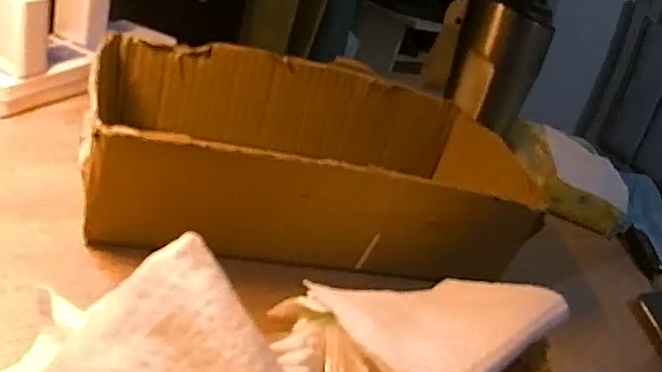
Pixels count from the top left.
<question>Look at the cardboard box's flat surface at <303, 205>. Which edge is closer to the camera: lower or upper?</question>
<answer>Upper.</answer>
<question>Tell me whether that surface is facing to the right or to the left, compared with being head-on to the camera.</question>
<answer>Right.</answer>
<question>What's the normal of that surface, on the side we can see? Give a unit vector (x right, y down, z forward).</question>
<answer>(0.21, 0.69, -0.69)</answer>
